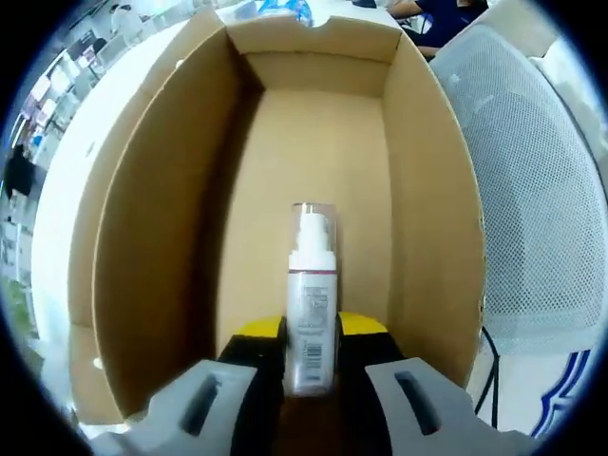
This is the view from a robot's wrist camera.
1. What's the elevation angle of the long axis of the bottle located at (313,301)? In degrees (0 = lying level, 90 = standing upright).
7 degrees.
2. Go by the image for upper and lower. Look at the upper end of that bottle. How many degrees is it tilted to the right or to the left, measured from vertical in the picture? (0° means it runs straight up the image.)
1 degree right.
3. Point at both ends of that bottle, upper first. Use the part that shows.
(315,204) and (310,396)
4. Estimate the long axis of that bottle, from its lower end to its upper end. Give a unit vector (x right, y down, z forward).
(0.04, -0.94, 0.35)
